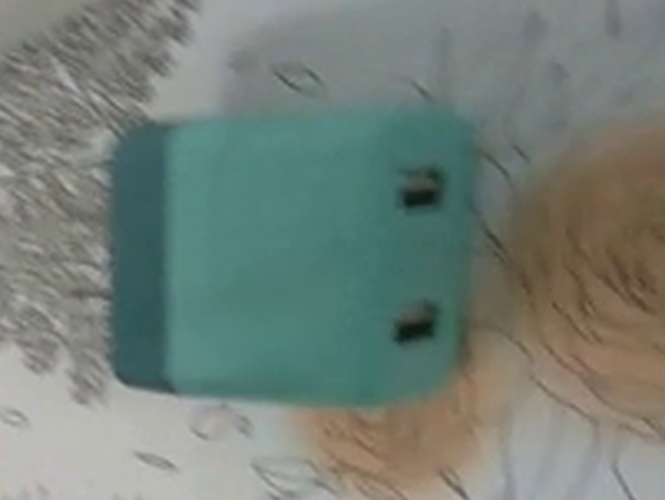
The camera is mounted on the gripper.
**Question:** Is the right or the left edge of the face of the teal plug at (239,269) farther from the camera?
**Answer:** the left edge

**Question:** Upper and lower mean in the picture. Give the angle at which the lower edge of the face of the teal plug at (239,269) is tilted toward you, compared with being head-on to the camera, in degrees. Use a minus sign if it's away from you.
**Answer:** -5

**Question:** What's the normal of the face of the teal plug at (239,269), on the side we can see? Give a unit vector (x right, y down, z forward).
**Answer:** (-0.50, 0.06, -0.87)

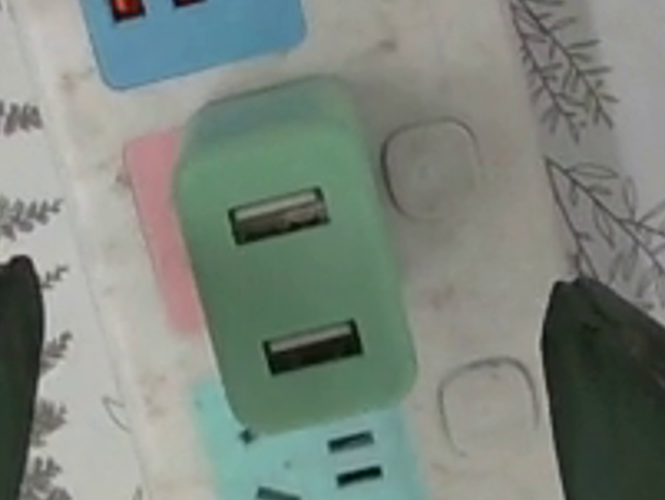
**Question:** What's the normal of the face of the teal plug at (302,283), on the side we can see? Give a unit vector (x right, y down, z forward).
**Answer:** (0.04, 0.26, -0.97)

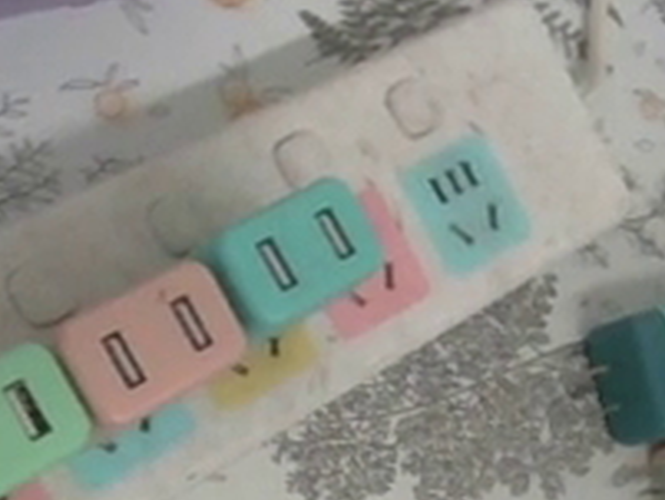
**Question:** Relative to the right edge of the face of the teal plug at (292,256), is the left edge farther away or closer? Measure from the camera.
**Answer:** closer

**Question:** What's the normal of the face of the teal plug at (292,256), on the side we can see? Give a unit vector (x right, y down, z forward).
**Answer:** (0.46, -0.30, -0.83)

